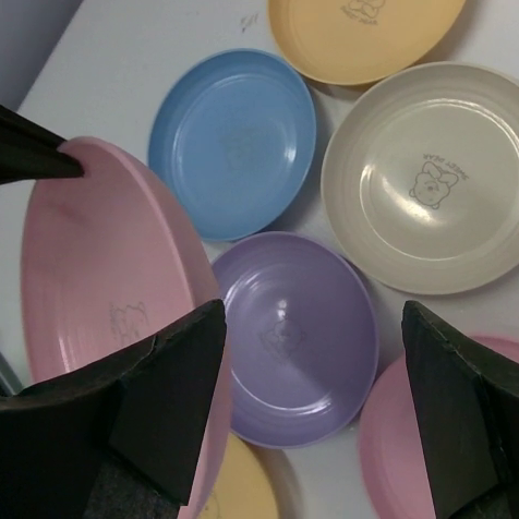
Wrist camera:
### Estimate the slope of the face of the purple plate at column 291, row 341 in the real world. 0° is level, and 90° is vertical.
0°

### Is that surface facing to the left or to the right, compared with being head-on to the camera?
left

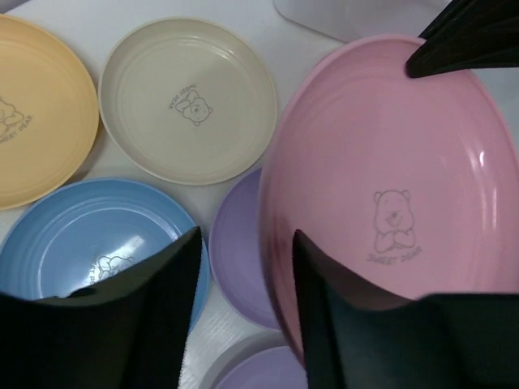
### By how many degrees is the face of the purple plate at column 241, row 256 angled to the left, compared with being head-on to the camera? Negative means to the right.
-12

